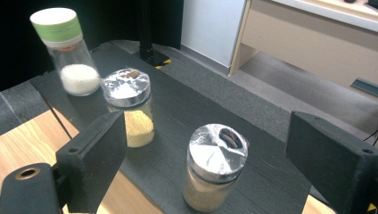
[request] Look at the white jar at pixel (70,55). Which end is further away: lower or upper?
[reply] The lower end.
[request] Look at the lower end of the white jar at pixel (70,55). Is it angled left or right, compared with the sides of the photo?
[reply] Right.
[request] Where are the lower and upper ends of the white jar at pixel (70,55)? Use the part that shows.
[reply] (86,95) and (51,8)
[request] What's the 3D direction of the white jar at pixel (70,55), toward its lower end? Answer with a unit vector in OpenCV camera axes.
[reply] (-0.02, 0.75, 0.66)
